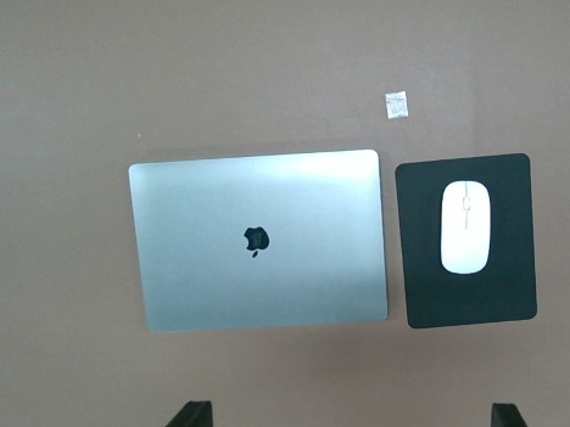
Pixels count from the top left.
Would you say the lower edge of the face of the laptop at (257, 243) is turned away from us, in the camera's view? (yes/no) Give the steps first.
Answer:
Normal (right, down, forward): (-0.22, 0.09, -0.97)
Result: Yes
